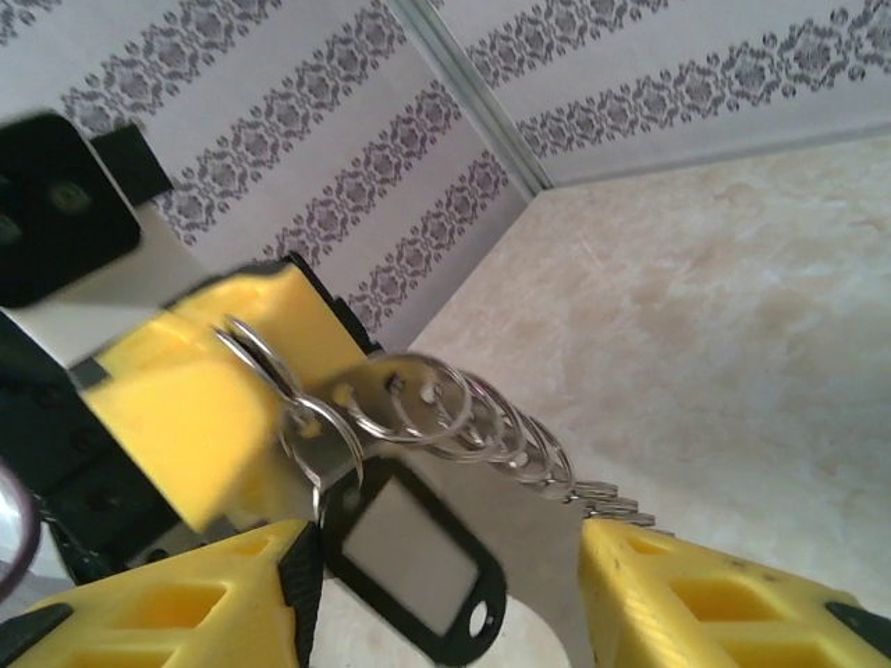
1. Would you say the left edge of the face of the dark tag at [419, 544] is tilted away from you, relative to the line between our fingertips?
no
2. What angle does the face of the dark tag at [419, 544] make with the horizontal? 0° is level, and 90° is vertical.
84 deg
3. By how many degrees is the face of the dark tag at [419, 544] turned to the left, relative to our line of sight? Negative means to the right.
-27
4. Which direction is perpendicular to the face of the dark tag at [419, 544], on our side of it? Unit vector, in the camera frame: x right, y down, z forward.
(0.47, -0.03, -0.88)
